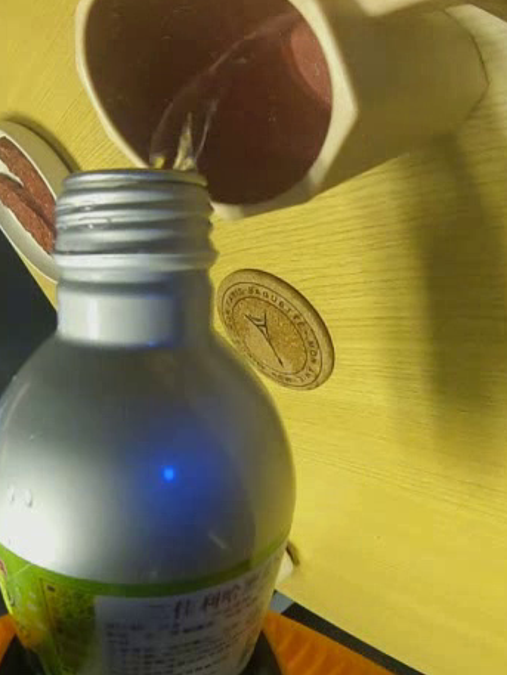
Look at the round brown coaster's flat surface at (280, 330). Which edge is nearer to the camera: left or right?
the right edge
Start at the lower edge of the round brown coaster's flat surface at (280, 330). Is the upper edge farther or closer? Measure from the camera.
closer
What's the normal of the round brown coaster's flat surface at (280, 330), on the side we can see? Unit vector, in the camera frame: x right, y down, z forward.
(-0.65, 0.51, -0.56)
